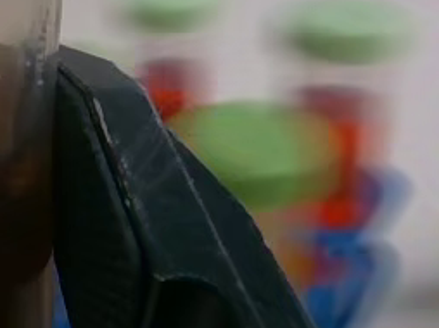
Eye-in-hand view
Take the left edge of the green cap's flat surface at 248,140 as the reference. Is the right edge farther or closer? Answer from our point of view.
Farther.
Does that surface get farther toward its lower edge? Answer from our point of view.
No.
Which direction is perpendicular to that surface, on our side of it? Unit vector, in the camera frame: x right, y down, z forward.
x=0.10, y=-0.77, z=-0.63
